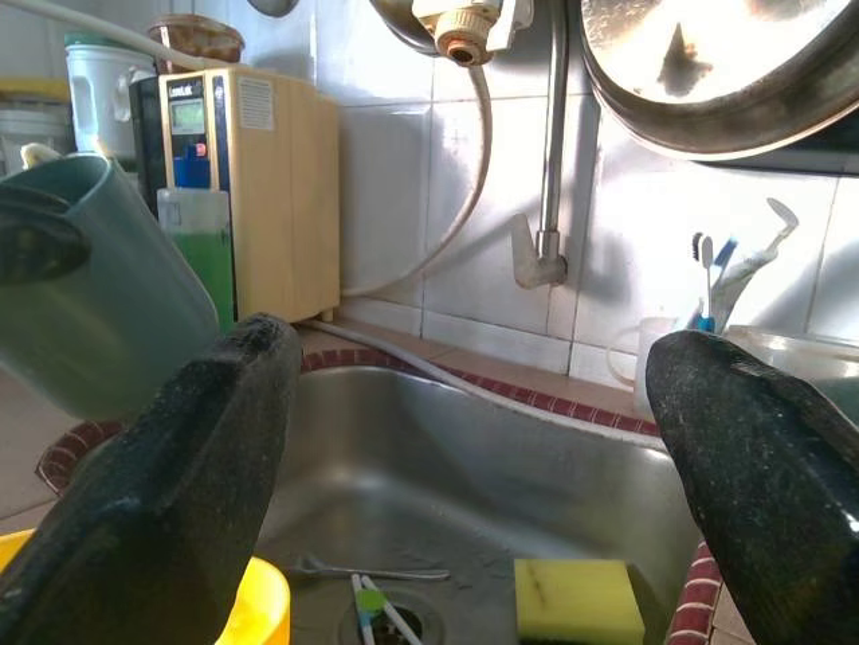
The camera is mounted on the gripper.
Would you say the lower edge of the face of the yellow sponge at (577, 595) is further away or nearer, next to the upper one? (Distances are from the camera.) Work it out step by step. Normal (right, down, forward): (-0.06, -0.93, -0.37)
Result: nearer
